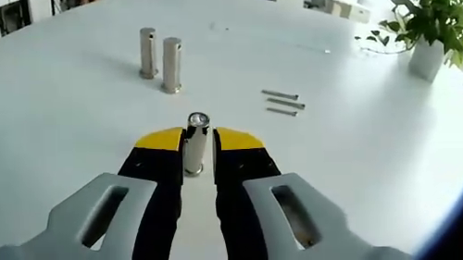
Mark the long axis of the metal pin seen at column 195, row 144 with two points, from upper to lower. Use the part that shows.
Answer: column 199, row 112 and column 191, row 176
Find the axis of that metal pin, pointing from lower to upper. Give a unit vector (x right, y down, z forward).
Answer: (0.16, -0.74, -0.66)
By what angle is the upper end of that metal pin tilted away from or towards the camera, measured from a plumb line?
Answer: Away by 6°.
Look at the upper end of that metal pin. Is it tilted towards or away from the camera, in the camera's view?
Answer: Towards.
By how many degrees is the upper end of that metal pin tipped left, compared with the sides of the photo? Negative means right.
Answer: -7
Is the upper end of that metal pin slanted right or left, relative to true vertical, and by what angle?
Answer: Left by 2°.
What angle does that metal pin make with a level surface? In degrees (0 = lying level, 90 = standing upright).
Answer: 83°.
